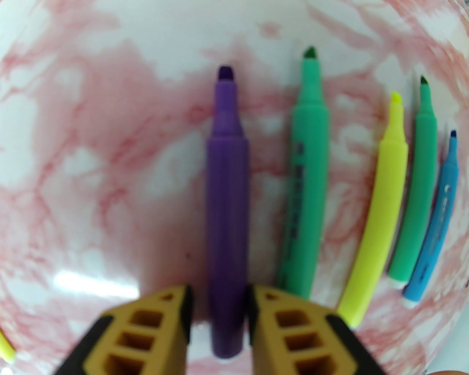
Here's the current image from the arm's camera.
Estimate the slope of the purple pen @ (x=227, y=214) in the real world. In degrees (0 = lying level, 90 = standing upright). 1°.
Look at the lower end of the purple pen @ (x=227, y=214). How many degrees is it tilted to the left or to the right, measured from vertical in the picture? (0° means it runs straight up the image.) 0°.
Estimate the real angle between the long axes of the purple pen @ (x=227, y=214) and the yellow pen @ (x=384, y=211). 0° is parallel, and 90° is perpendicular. 12°.
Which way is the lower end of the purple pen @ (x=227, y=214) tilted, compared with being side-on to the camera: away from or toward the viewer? Away.
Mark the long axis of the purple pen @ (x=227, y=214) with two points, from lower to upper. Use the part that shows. (x=226, y=358) and (x=226, y=66)
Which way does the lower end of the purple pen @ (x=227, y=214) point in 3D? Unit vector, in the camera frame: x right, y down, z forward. x=0.00, y=0.99, z=0.11
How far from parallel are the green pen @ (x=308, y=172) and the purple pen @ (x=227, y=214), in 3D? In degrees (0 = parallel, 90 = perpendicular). 4°.
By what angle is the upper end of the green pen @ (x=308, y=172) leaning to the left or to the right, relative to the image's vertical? 4° right.
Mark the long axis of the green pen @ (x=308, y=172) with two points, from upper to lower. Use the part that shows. (x=308, y=46) and (x=291, y=296)
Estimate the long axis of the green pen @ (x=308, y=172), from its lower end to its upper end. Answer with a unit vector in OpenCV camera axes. x=0.06, y=-0.99, z=-0.10
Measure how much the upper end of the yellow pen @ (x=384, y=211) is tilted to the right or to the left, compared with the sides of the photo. 13° right.
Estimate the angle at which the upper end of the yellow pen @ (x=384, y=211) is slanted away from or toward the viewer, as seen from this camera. 3° toward.
